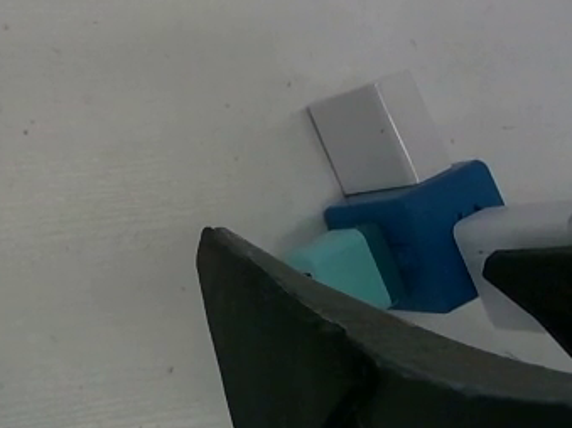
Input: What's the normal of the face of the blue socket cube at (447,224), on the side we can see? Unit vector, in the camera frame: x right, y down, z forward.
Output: [0.45, -0.15, -0.88]
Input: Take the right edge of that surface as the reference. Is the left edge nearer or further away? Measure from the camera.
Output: nearer
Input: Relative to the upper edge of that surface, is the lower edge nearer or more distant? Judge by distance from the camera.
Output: nearer
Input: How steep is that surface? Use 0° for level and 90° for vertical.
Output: 7 degrees
